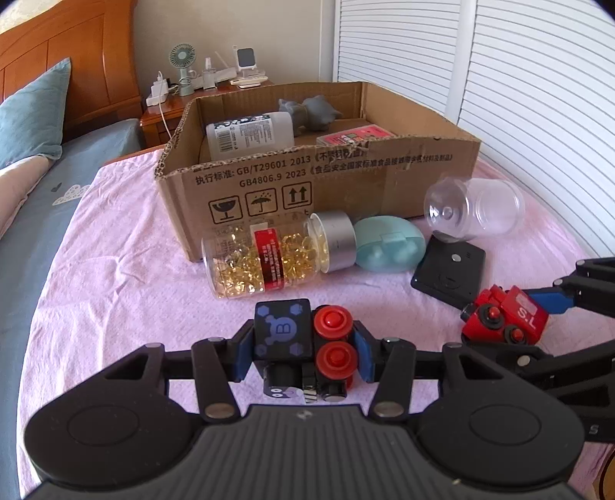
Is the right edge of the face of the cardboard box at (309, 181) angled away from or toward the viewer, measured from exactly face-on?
away
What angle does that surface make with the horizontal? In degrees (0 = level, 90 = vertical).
90°
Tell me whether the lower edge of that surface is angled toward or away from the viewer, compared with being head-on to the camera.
away
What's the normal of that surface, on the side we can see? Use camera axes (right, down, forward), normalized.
x=0.28, y=0.67, z=-0.69
